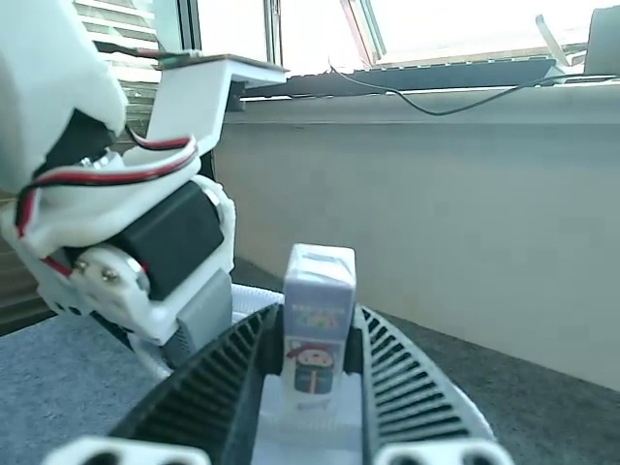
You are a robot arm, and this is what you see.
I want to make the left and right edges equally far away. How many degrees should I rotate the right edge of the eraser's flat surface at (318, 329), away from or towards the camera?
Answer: Turn it 5° away from the camera.
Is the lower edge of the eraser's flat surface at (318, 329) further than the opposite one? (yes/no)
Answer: Yes.
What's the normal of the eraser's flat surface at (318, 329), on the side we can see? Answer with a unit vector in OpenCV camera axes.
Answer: x=-0.08, y=0.34, z=-0.94
